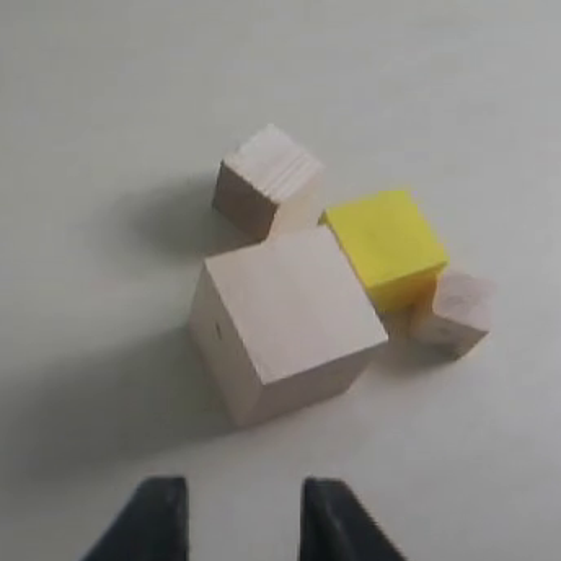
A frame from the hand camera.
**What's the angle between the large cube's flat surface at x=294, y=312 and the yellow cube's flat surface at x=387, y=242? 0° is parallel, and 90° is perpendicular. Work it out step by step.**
Normal (right, down, forward): x=0.21, y=-0.49, z=-0.85
Other normal: x=0.21, y=-0.48, z=-0.85
Result: 0°.

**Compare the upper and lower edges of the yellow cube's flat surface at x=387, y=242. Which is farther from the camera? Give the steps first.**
Normal (right, down, forward): x=0.21, y=-0.48, z=-0.85
Result: The upper edge.

